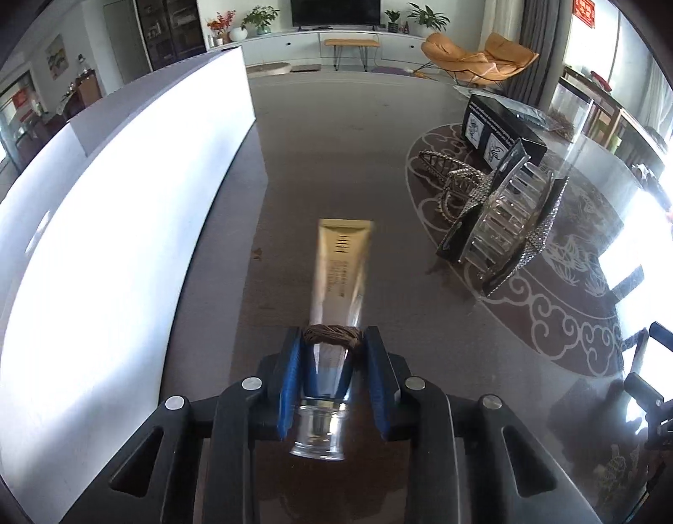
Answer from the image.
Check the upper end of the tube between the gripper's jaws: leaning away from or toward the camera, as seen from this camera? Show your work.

Ends: upper 346,218; lower 315,458
Axis, lower to upper (right, down, forward): [0.11, -0.79, 0.60]
Result: Away.

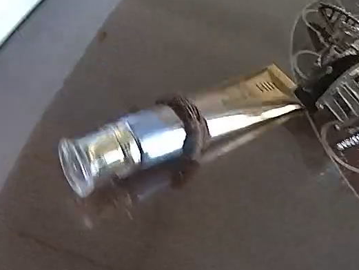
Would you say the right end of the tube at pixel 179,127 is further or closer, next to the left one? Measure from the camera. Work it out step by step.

Ends: right 295,87; left 64,172
Axis, left to right (right, down, forward): [0.81, -0.30, 0.49]
Result: Further.

